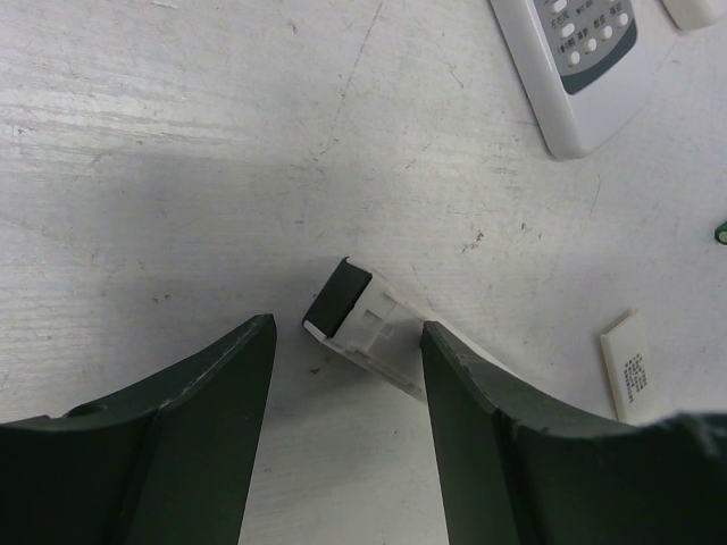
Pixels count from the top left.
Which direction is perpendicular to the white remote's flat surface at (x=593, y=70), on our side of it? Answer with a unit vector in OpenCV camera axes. x=0.42, y=0.21, z=-0.88
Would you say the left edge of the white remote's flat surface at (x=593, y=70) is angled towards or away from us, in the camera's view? towards
